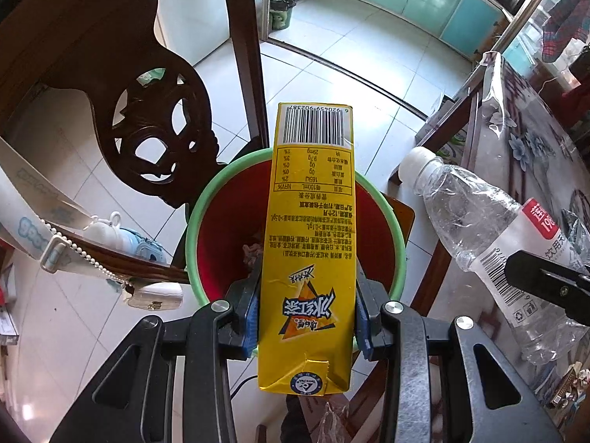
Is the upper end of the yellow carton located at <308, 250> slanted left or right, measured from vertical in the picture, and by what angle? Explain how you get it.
Ends: upper <311, 103>; lower <304, 395>
Result: Right by 1°
